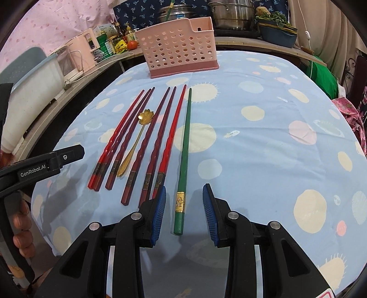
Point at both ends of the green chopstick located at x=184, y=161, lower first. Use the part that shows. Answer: x=177, y=235 and x=190, y=88
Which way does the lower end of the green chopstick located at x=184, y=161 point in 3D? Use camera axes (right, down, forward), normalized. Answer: [-0.08, 0.77, -0.64]
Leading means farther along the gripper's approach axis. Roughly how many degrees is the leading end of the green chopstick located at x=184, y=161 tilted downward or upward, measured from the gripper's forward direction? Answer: Up by 37 deg.
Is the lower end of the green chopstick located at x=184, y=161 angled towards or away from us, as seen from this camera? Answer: Towards.
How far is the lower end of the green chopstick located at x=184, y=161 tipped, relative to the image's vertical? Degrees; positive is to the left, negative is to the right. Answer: 5
